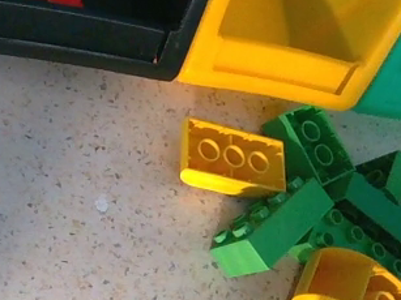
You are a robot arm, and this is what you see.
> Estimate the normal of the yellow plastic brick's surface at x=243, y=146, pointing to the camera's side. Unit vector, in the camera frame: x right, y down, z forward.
[0.54, -0.38, -0.75]
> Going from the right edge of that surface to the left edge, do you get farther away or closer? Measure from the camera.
closer
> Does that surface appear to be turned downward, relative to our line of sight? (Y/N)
N
